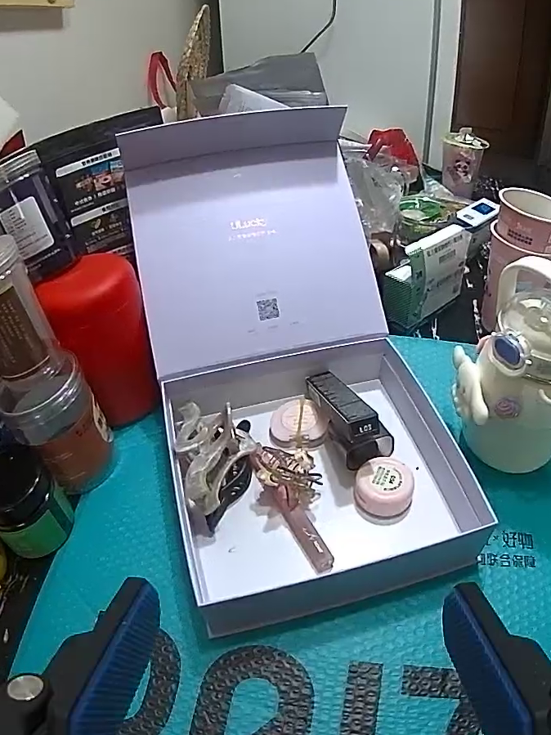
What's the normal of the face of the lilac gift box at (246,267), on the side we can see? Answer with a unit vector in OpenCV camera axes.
(0.13, -0.13, -0.98)
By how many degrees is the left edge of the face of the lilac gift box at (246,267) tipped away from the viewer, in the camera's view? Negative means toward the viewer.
-4
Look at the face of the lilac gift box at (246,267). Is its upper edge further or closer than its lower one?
further
